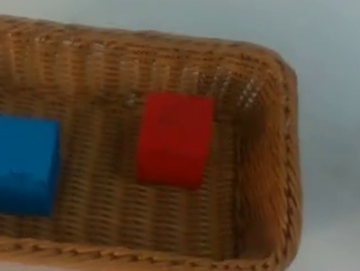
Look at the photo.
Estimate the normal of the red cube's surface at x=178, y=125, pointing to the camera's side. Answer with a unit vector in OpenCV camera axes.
[0.07, -0.56, -0.82]
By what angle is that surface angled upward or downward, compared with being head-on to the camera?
up by 35 degrees
